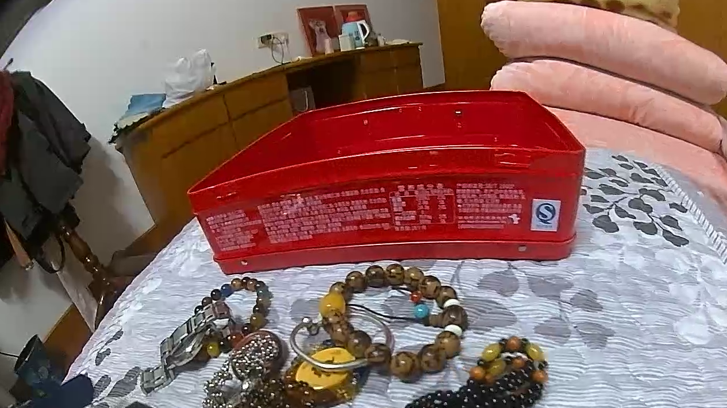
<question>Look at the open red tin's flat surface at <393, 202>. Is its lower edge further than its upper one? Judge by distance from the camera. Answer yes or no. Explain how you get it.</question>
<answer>Normal (right, down, forward): [-0.23, 0.44, -0.87]
Result: yes</answer>
